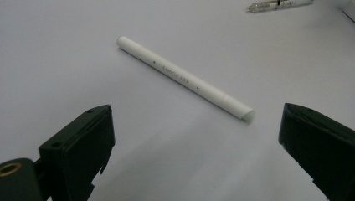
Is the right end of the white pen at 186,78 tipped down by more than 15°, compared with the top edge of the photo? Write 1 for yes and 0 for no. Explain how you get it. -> Ends: right 253,118; left 117,39
Result: 1
